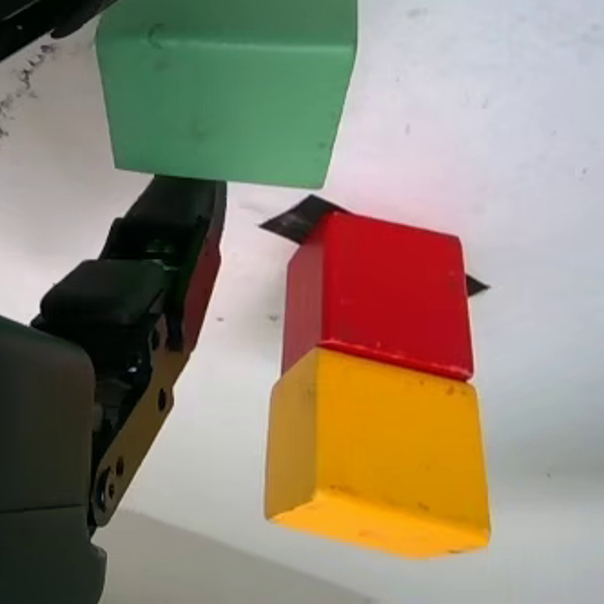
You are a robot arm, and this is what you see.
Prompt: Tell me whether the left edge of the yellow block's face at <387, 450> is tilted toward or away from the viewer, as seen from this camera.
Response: toward

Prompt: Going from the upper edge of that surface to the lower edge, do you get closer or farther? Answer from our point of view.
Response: closer

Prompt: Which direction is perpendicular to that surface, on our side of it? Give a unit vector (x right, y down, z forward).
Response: x=0.34, y=-0.38, z=-0.86

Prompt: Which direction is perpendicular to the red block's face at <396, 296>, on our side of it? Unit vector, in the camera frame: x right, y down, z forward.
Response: x=0.32, y=-0.39, z=-0.86

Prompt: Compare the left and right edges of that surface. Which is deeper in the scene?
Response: right

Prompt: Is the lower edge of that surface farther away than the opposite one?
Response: no

